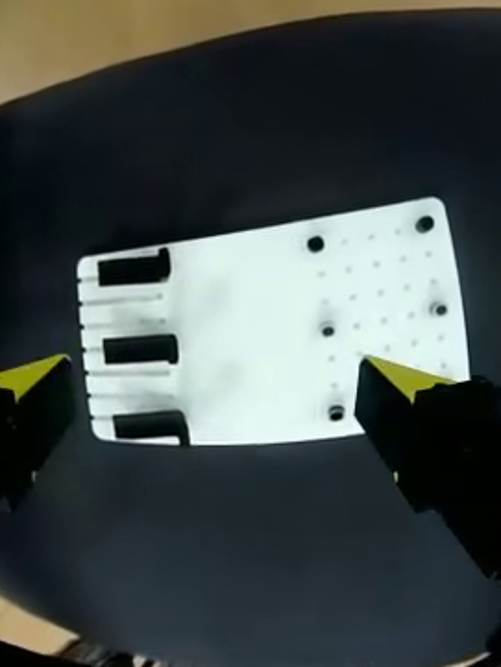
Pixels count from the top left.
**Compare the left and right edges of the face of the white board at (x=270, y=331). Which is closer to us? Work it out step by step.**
Normal (right, down, forward): [-0.20, 0.07, -0.98]
Result: Right

